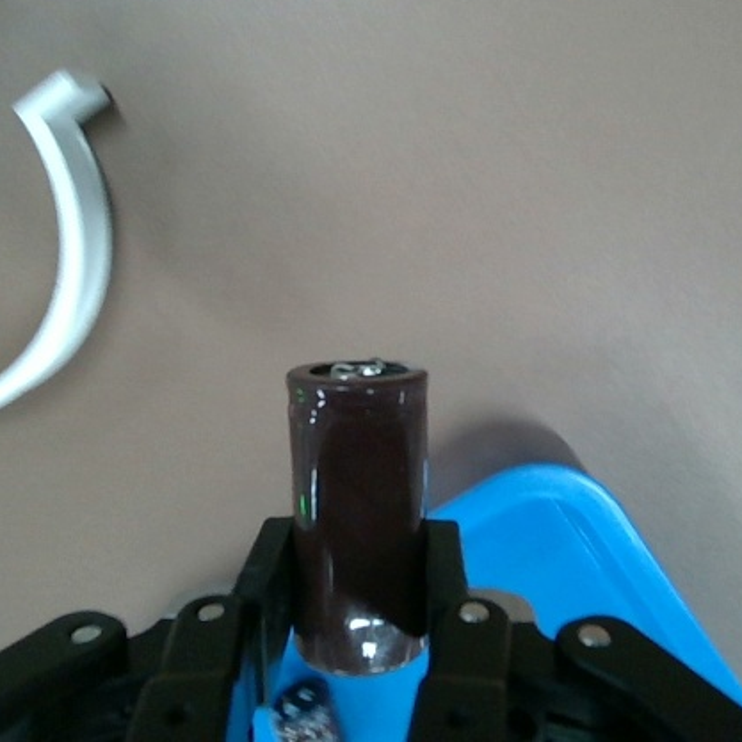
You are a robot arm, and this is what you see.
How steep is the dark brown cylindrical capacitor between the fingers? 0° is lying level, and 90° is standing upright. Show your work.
Ends: lower 368,672; upper 349,362
Axis, upper to lower (right, down, forward): (0.06, 0.98, 0.16)
Up: (-0.08, 0.28, -0.96)
Result: 7 deg.
